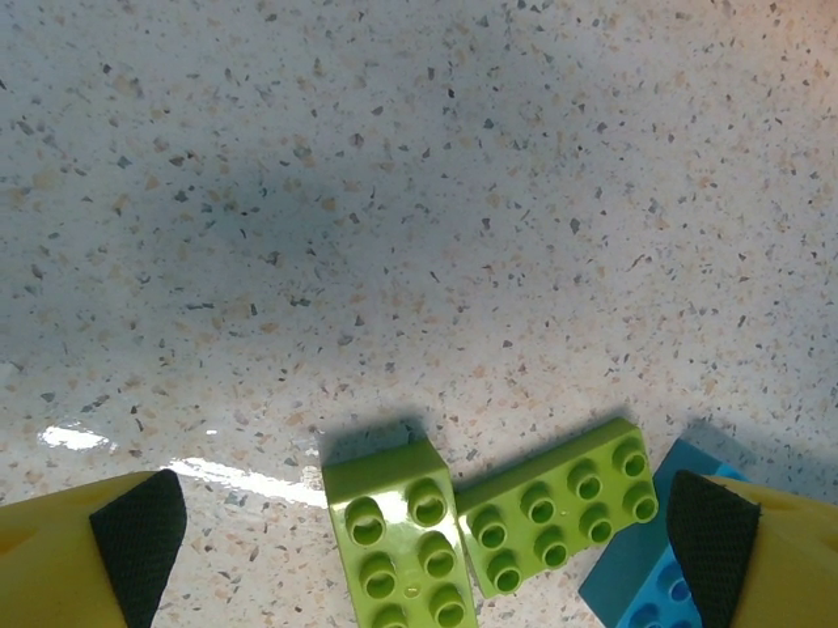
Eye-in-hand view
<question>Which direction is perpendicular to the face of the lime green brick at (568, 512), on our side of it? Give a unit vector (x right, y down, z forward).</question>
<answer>x=0.24, y=0.13, z=-0.96</answer>
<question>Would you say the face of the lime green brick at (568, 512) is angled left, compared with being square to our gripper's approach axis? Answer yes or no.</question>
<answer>no</answer>
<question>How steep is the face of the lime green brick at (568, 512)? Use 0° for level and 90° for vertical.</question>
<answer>2 degrees</answer>
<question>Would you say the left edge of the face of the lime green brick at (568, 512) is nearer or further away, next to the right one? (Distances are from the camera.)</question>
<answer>nearer</answer>
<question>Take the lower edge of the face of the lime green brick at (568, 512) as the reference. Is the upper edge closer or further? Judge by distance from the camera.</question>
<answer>closer</answer>
